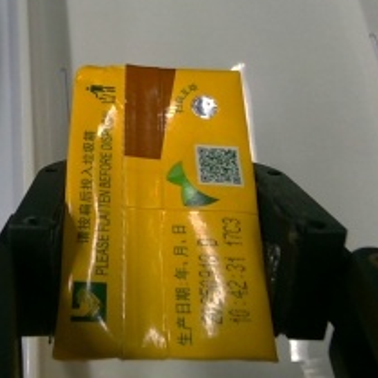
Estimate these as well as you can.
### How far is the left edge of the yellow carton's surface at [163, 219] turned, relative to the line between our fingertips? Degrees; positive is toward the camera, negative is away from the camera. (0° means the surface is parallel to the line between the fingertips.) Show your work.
Normal (right, down, forward): [0.20, -0.29, -0.94]
Line between the fingertips: [0.98, 0.00, 0.18]
Result: 1

